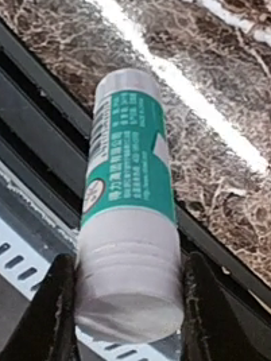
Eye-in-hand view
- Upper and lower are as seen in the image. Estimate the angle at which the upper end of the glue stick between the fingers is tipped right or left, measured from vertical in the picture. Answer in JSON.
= {"direction": "right", "degrees": 1}
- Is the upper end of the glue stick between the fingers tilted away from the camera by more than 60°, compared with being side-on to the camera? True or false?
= false
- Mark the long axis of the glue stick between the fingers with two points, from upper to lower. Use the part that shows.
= column 130, row 69 and column 127, row 343
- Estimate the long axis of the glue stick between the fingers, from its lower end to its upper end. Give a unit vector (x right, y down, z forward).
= (0.00, -0.70, 0.71)
